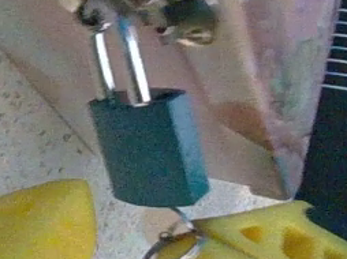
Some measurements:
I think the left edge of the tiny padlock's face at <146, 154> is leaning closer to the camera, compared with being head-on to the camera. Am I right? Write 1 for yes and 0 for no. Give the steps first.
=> Normal (right, down, forward): (-0.46, 0.33, -0.82)
Result: 0
